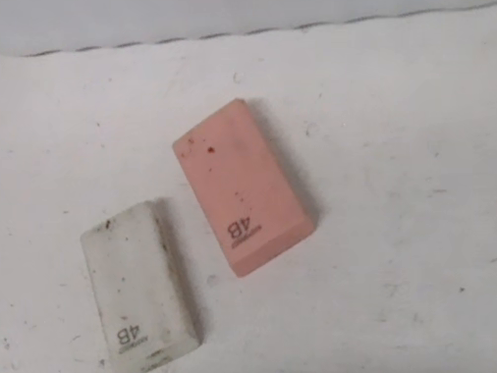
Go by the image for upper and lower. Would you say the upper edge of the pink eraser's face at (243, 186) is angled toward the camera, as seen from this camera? no
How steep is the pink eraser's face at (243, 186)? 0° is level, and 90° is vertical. 1°
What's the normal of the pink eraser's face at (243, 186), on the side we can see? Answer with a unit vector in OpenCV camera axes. (-0.30, -0.48, -0.83)
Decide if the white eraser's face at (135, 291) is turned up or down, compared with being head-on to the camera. up
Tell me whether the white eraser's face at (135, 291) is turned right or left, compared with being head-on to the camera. left
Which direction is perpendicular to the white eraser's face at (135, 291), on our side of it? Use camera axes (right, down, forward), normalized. (-0.29, -0.50, -0.82)
